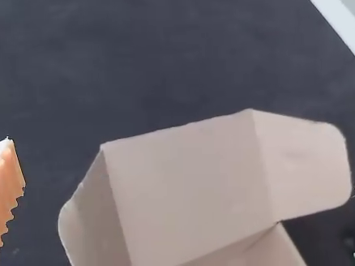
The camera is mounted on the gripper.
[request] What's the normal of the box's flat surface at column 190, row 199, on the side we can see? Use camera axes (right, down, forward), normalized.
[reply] x=0.49, y=-0.07, z=-0.87
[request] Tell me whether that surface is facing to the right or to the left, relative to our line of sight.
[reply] To the right.
